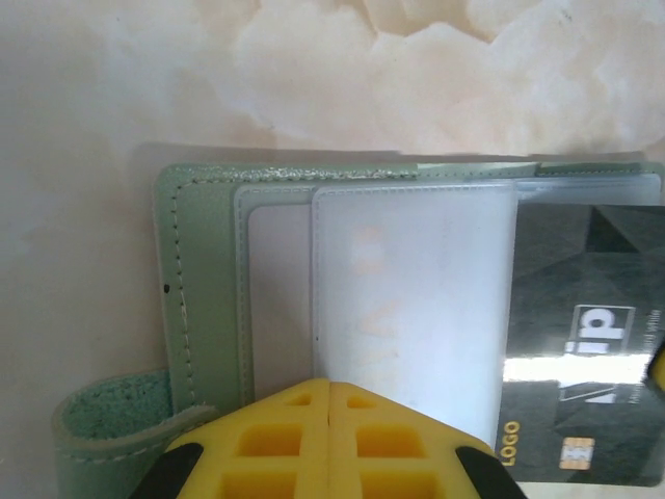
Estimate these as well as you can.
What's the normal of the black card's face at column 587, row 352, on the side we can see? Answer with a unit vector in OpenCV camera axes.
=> [0.04, 0.18, -0.98]
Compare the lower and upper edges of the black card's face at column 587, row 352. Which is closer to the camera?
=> upper
